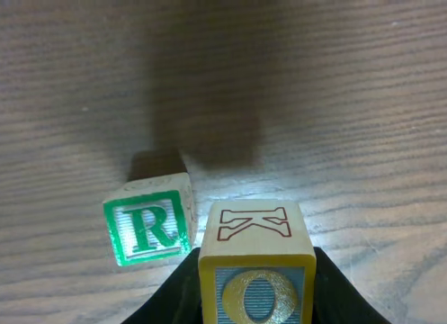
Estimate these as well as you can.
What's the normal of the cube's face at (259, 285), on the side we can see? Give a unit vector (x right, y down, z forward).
[-0.04, 0.28, -0.96]

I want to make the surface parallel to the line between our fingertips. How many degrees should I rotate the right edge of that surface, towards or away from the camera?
turn it towards the camera by 3°

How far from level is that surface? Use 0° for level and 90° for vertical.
6°

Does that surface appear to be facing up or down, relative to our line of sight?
down

